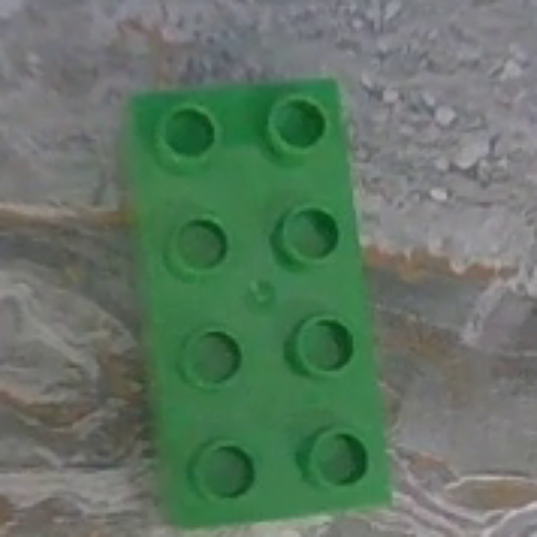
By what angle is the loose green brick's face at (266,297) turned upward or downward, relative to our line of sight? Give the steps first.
Normal (right, down, forward): x=0.20, y=-0.17, z=-0.97
Result: Up by 9 degrees

